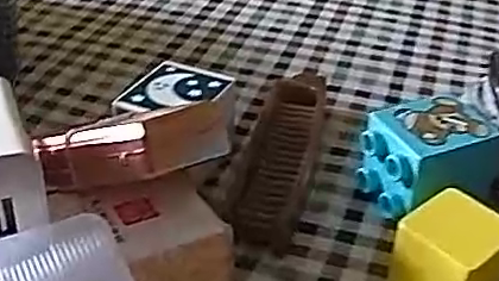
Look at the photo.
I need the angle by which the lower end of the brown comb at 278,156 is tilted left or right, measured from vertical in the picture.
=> Left by 19 deg
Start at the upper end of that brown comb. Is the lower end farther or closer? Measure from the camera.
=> Closer
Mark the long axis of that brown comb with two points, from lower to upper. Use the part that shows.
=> 248,242 and 308,70
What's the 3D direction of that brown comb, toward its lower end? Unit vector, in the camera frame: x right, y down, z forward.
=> (-0.22, 0.53, -0.82)
